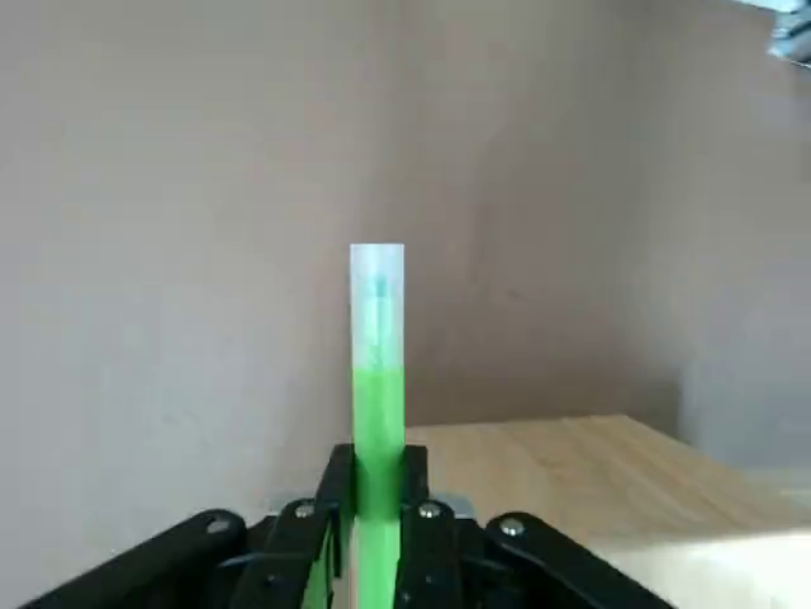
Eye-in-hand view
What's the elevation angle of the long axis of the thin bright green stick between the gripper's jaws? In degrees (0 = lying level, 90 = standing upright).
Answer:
4°
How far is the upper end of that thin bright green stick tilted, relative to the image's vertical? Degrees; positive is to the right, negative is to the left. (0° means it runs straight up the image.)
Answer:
-1
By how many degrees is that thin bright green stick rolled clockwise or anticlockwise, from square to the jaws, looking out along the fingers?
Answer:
1° anticlockwise
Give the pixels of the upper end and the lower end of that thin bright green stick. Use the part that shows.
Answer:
(374,244) and (380,608)
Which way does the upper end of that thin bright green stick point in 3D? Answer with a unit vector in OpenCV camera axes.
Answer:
(-0.02, -1.00, 0.00)
